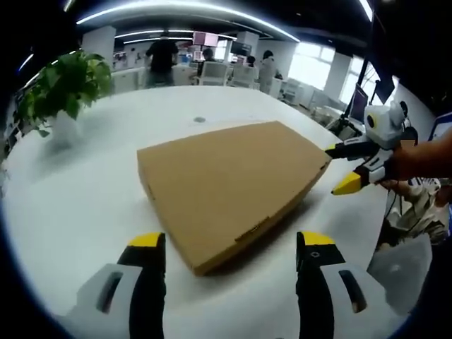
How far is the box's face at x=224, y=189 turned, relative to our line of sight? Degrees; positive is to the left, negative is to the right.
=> -12
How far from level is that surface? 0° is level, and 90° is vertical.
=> 1 degree
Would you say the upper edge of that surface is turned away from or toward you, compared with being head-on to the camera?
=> Away
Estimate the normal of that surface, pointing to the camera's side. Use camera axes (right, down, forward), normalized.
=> [0.17, -0.73, -0.67]
